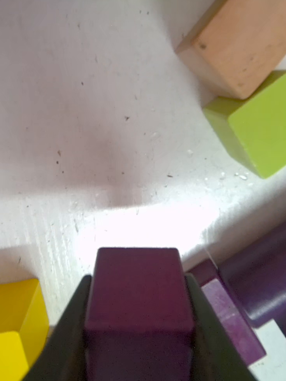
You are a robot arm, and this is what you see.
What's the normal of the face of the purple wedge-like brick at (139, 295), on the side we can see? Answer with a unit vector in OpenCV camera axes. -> [-0.01, -0.89, -0.46]
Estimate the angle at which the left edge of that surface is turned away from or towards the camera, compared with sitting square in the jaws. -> away from the camera by 1 degree
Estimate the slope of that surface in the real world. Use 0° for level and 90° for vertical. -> 85 degrees
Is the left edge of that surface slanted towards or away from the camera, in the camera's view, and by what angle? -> away from the camera by 1 degree
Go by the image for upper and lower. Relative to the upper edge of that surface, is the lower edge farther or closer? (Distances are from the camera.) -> closer
